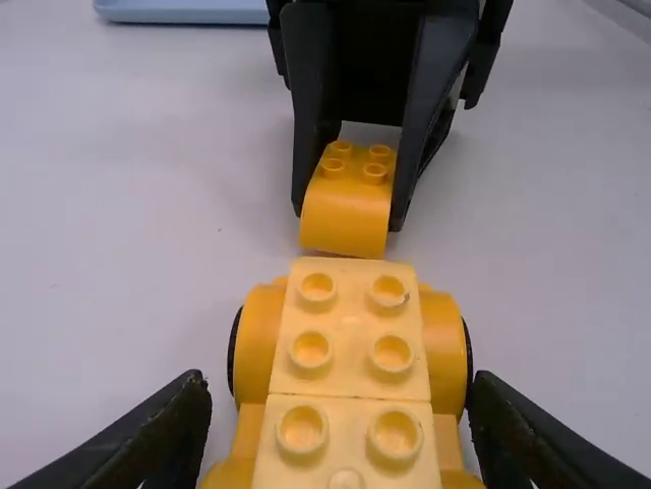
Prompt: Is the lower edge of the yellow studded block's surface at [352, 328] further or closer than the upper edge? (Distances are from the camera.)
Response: Closer.

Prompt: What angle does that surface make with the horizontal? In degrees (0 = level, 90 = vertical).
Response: 1 deg.

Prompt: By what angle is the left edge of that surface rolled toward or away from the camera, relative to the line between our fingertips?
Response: Toward the camera by 2 deg.

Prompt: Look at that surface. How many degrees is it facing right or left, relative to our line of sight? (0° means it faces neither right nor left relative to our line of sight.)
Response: Right by 4 deg.

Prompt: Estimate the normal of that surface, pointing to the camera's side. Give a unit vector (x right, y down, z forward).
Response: [0.01, -0.71, -0.70]

